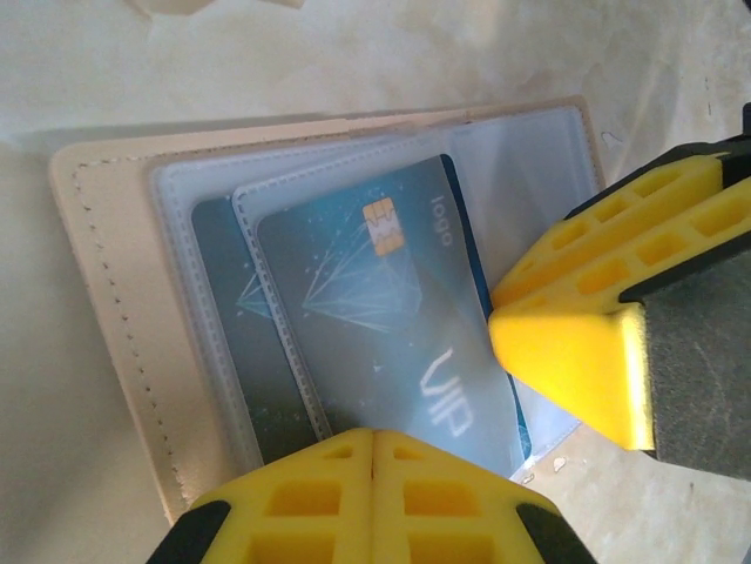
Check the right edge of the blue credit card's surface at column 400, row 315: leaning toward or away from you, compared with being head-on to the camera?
away

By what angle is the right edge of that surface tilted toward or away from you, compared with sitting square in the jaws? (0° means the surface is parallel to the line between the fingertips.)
34 deg away

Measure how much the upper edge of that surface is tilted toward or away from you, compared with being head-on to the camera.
4 deg away

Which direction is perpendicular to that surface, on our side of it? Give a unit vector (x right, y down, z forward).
[0.57, -0.11, -0.81]

